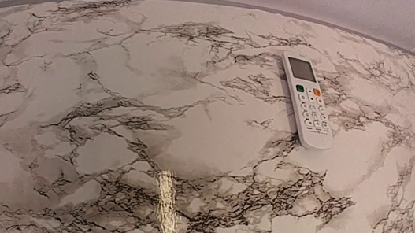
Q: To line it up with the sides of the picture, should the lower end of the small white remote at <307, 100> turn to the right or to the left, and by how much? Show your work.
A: Ends: lower <318, 150>; upper <293, 50>
Result: turn it 14 deg to the left
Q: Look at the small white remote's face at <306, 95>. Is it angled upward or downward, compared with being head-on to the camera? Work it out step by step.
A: Normal (right, down, forward): [0.22, -0.51, -0.83]
Result: upward
